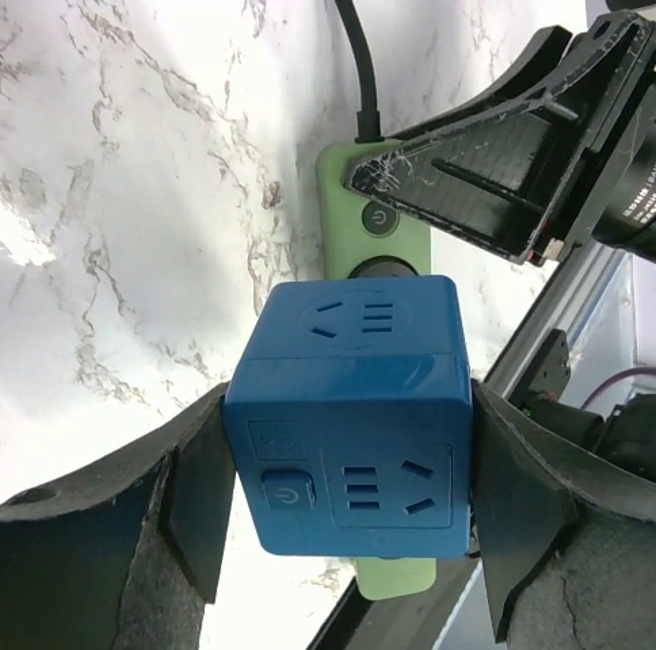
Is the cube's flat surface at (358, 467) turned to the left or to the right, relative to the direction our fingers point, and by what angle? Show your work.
Normal (right, down, forward): (-0.12, 0.49, -0.86)
Fingers: (0.04, -0.77, 0.64)
Result: 4° to the left
